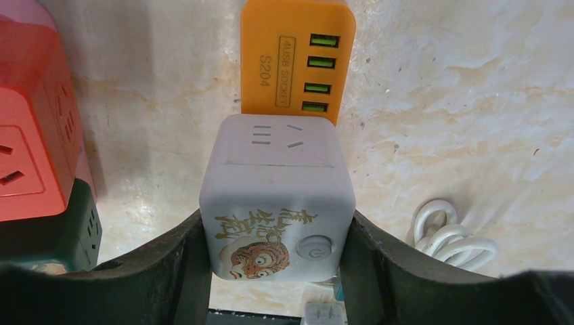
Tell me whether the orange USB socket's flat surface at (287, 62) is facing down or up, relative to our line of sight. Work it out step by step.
Normal (right, down, forward): [0.01, 0.61, -0.79]
Result: down
